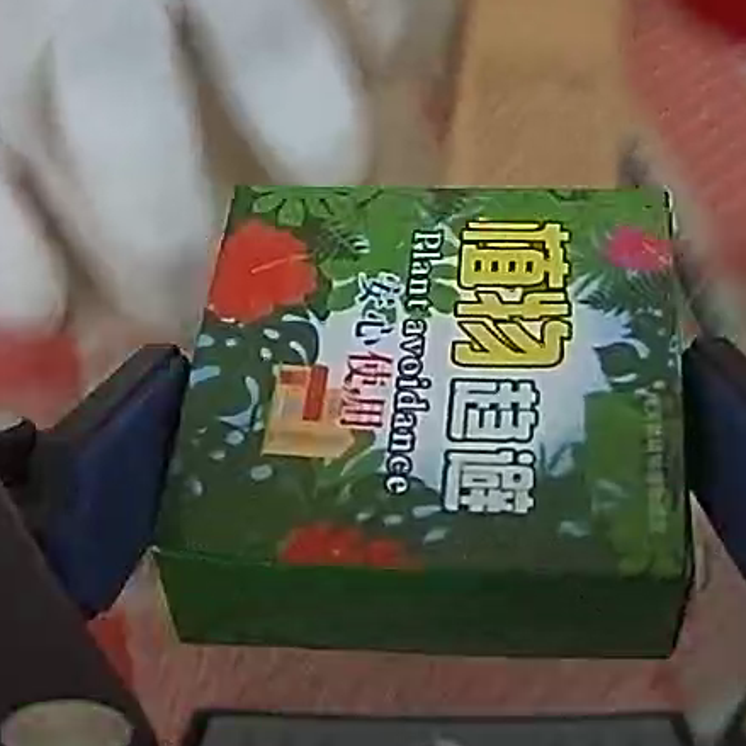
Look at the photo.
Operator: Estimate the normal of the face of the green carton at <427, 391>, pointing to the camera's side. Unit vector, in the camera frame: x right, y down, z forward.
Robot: (-0.08, -0.56, -0.82)
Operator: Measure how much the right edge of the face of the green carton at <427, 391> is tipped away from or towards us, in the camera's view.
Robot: 3 degrees towards
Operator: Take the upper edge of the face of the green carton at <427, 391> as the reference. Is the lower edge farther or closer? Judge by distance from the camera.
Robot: Closer
